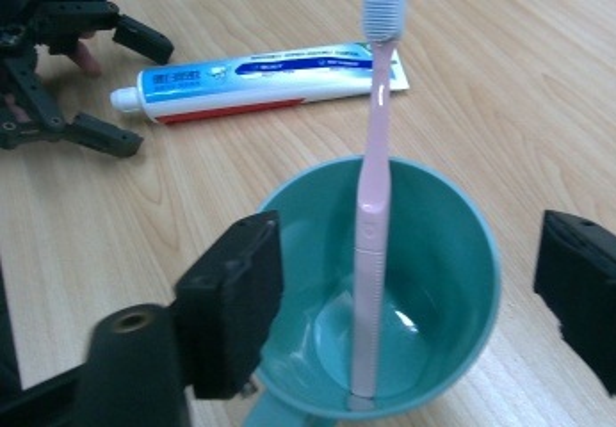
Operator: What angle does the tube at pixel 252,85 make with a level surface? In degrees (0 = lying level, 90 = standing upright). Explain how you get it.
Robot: Ends: right 372,67; left 112,106
Axis, left to right (right, down, forward): [0.98, -0.19, -0.05]
Up: [-0.20, -0.47, -0.86]
Result: 4 degrees
